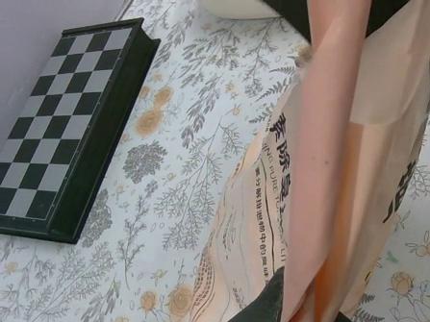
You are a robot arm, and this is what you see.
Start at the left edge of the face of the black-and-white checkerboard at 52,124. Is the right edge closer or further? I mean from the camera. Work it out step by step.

Normal (right, down, forward): x=-0.48, y=-0.51, z=-0.71
Result: closer

